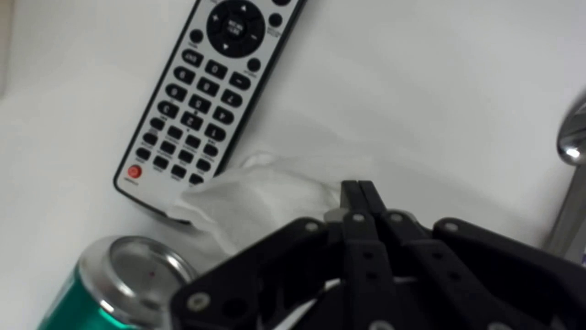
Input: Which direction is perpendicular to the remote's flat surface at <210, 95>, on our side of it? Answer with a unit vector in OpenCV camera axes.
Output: x=-0.04, y=0.05, z=-1.00
